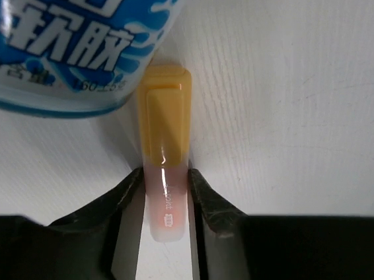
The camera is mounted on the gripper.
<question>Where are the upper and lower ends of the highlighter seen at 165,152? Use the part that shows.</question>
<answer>162,65 and 168,241</answer>
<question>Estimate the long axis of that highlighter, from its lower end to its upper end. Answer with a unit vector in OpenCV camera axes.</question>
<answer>x=0.02, y=-0.83, z=-0.56</answer>
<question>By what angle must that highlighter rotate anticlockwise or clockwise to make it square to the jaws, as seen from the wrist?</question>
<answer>0°.</answer>
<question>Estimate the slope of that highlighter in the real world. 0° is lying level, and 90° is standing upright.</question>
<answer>3°.</answer>
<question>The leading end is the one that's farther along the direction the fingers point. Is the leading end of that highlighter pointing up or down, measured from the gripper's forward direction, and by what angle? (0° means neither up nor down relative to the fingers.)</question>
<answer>Up by 74°.</answer>
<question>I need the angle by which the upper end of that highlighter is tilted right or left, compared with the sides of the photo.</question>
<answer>Left by 2°.</answer>
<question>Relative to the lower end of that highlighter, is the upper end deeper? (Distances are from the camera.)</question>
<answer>No.</answer>
